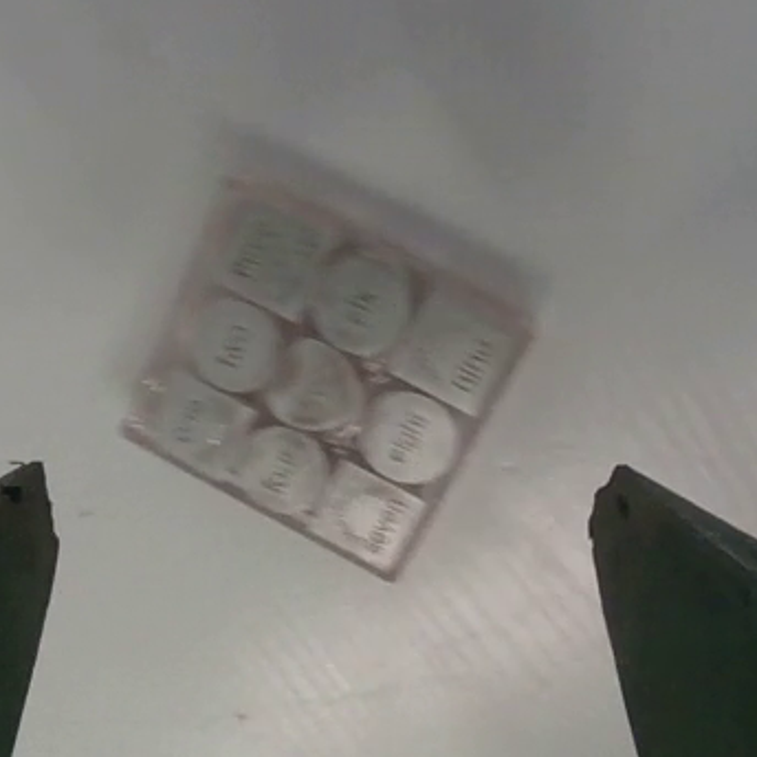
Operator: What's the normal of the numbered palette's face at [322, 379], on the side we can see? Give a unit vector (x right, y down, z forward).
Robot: x=-0.19, y=0.25, z=-0.95
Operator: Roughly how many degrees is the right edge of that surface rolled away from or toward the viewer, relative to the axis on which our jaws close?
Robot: toward by 14 degrees
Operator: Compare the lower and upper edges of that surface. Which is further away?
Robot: lower
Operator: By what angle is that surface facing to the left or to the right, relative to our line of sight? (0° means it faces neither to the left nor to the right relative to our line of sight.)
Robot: left by 14 degrees
